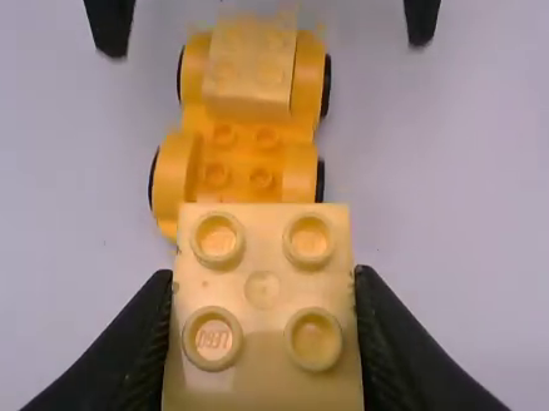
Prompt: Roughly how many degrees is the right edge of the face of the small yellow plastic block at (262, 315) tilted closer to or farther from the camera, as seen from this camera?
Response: Closer to the camera by 2°.

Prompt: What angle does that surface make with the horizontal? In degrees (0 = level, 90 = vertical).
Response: 3°.

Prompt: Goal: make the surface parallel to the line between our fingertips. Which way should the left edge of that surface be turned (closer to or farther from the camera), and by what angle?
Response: Turn it closer to the camera by 2°.

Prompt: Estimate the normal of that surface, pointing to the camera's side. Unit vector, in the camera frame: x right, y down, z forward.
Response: [-0.02, -0.28, -0.96]

